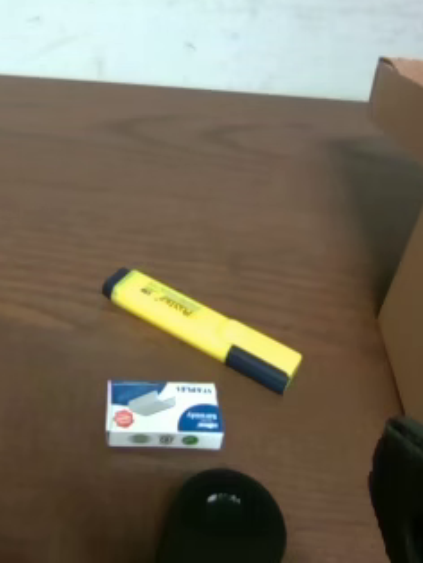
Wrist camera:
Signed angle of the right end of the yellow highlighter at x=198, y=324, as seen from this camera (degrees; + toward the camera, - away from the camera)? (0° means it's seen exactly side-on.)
17
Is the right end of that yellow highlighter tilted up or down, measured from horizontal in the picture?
Down.
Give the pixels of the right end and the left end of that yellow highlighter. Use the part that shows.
x=293, y=375 and x=108, y=276
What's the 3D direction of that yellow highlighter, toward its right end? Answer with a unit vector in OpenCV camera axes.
[0.86, 0.42, -0.29]
